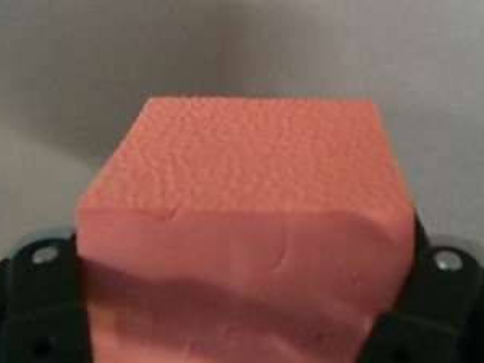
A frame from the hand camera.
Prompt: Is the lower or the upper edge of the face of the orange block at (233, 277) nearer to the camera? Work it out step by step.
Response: Normal (right, down, forward): x=-0.06, y=0.42, z=-0.91
Result: Upper.

